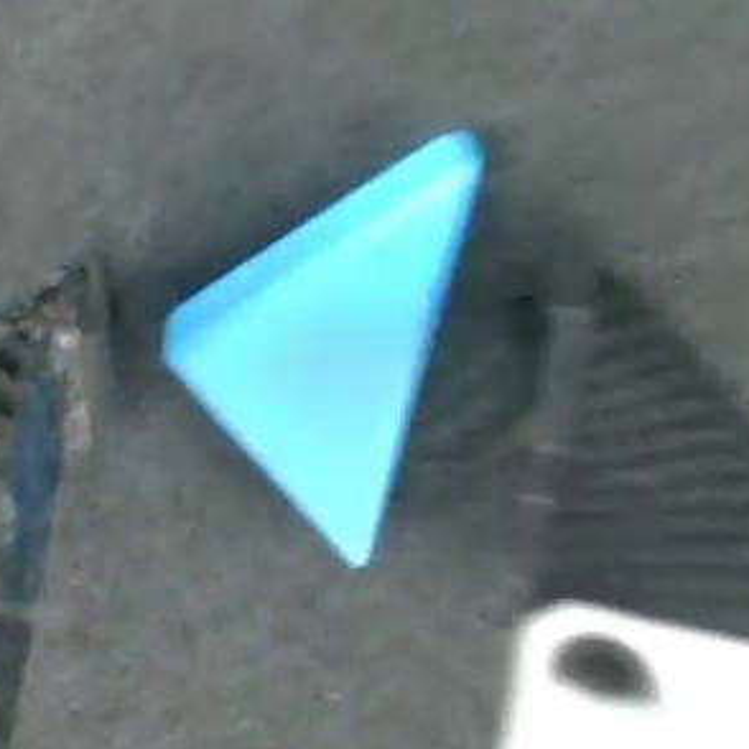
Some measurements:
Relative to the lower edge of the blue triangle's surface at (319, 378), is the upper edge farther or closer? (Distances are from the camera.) closer
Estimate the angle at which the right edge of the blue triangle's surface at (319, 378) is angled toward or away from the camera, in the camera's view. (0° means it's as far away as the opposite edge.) 8 degrees away
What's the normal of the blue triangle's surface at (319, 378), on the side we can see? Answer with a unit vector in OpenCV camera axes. [0.16, 0.53, -0.84]
